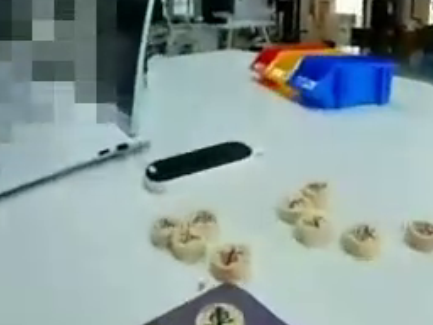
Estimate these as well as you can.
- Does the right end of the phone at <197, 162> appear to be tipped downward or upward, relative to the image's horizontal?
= Up
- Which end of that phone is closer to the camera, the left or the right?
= Left
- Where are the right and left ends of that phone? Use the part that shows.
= <251, 145> and <144, 179>
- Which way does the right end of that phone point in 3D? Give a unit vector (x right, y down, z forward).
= x=0.88, y=-0.27, z=0.38
